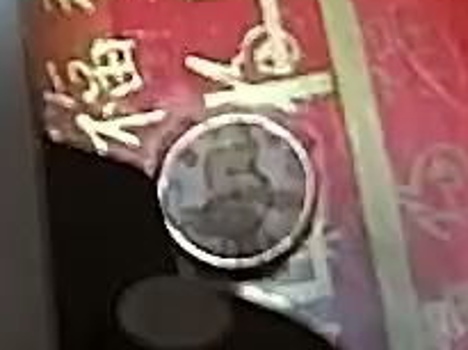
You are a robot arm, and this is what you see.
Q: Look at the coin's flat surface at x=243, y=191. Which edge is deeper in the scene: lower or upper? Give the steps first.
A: Normal (right, down, forward): [0.09, -0.19, -0.98]
Result: the upper edge
